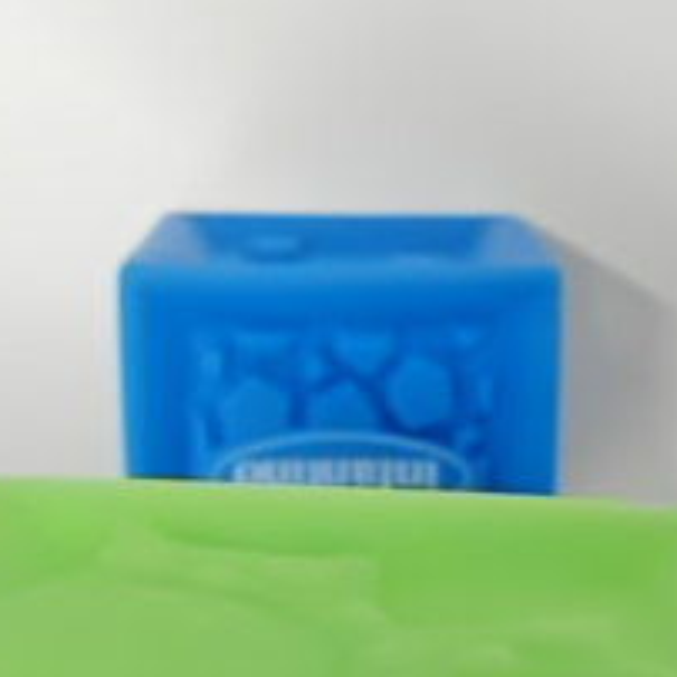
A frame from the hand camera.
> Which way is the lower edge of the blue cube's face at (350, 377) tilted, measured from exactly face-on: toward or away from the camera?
Away
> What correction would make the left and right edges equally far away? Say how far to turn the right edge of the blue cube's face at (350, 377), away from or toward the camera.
0 degrees
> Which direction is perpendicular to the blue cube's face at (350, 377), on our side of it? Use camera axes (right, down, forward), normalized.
[-0.01, 0.18, -0.98]
